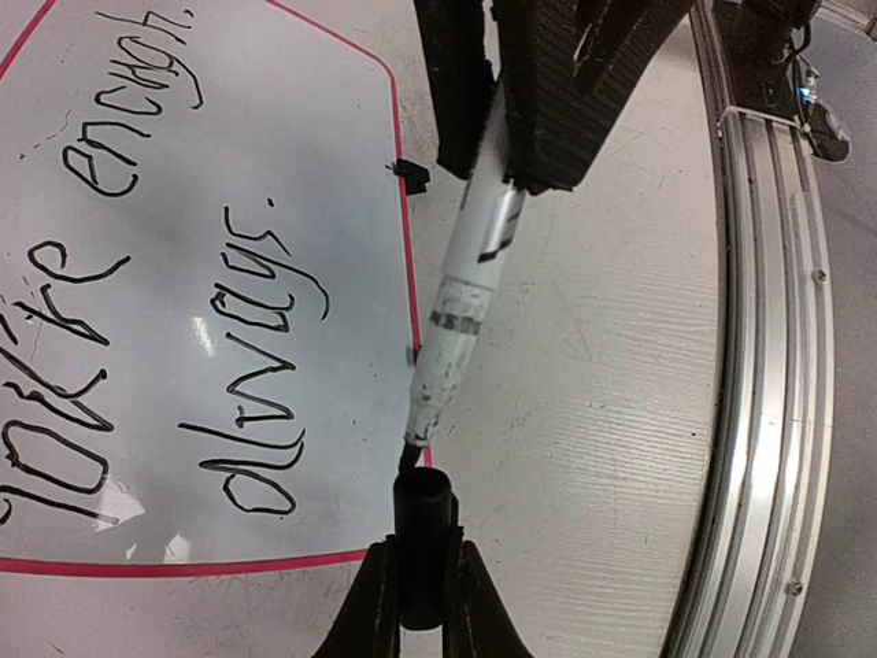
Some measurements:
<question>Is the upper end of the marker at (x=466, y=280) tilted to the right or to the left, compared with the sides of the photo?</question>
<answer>To the right.</answer>
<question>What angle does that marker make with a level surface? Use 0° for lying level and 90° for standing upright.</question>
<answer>24 degrees.</answer>
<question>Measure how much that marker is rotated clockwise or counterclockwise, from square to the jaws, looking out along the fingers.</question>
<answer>16 degrees clockwise.</answer>
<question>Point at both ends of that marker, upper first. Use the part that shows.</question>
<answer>(x=517, y=87) and (x=411, y=472)</answer>
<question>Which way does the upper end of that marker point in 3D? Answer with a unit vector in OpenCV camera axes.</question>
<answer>(0.26, -0.95, -0.16)</answer>
